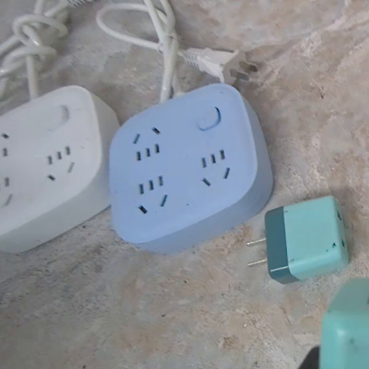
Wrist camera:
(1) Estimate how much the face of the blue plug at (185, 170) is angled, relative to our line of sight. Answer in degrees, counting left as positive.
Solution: 34
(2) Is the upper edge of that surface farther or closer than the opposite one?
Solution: farther
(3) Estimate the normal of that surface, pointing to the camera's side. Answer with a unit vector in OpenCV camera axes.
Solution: [-0.52, -0.38, -0.77]
